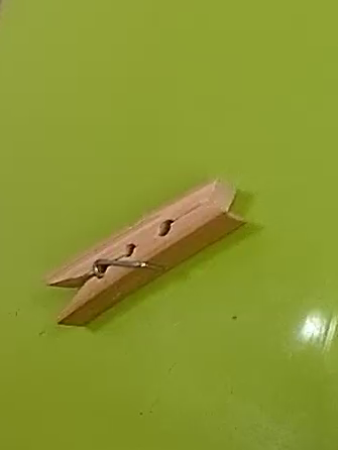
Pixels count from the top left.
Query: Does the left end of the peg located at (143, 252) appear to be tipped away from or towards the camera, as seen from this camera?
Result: Away.
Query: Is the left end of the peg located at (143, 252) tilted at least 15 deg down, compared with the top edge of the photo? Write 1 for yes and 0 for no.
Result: 1
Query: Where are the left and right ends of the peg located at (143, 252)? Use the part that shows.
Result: (52, 312) and (237, 196)
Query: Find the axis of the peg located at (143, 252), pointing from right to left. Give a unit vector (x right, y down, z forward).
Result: [-0.78, 0.46, 0.42]
